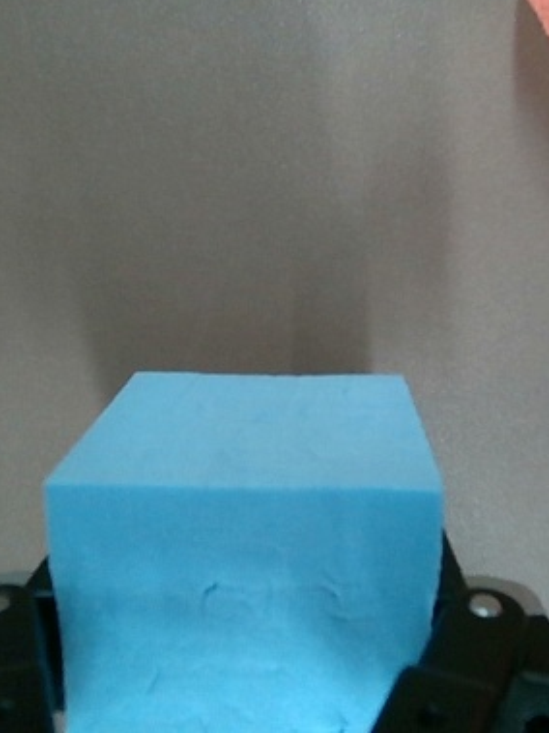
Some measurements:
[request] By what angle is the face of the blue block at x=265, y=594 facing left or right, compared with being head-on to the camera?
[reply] left by 3°
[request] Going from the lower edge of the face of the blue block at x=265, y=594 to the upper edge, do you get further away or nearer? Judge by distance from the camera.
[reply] nearer
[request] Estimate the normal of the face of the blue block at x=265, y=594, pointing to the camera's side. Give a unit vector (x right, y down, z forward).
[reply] [-0.04, 0.25, -0.97]
